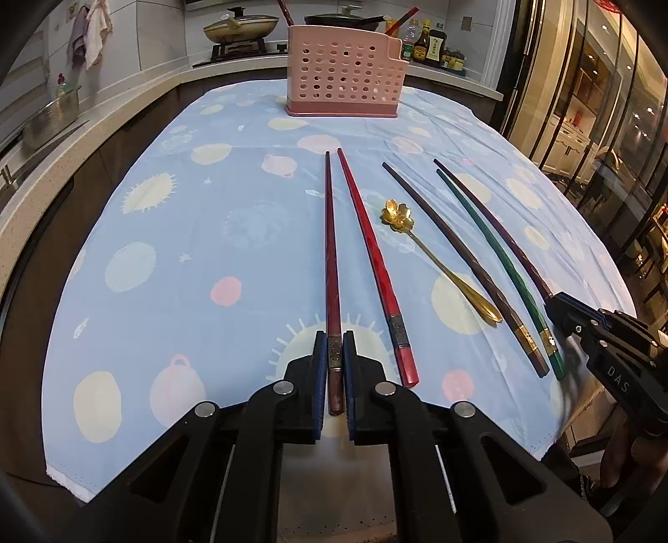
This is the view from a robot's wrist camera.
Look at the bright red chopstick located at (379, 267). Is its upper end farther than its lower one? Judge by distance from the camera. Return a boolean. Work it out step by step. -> Ends: upper (338, 148); lower (412, 387)
Axis, lower to upper (right, down, forward): (-0.14, -0.79, 0.60)
Result: true
